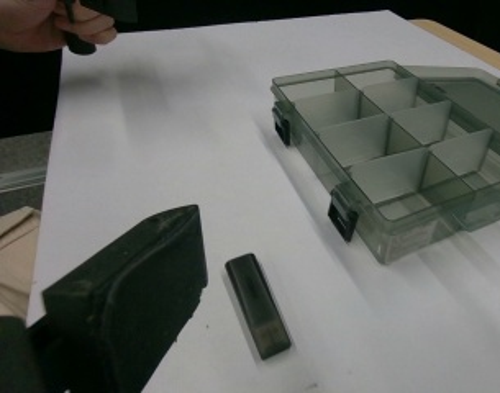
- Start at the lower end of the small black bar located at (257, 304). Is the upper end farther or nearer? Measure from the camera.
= Farther
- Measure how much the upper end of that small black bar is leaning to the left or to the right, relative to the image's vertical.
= 21° to the left
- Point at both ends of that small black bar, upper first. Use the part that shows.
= (239, 256) and (277, 353)
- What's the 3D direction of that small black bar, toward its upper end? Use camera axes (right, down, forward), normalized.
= (-0.29, -0.64, 0.71)
